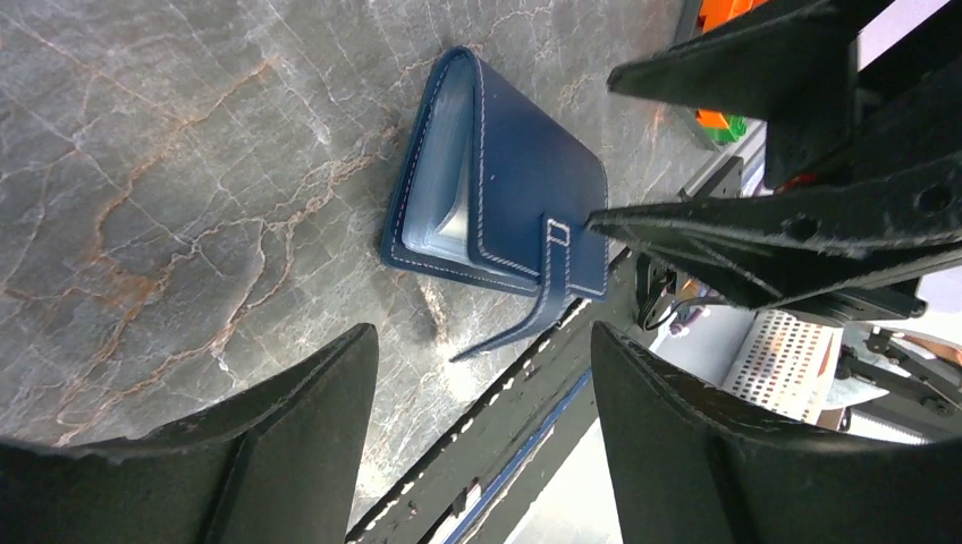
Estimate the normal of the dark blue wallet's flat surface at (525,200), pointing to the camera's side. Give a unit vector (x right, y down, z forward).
[0.76, -0.12, -0.63]
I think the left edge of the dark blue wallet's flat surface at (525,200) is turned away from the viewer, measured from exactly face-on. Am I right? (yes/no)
No.
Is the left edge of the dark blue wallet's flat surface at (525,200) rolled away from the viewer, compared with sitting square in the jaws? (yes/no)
No.
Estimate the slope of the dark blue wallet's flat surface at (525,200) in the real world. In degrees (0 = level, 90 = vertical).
22 deg.
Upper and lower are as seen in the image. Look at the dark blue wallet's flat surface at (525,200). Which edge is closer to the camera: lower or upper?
The lower edge.
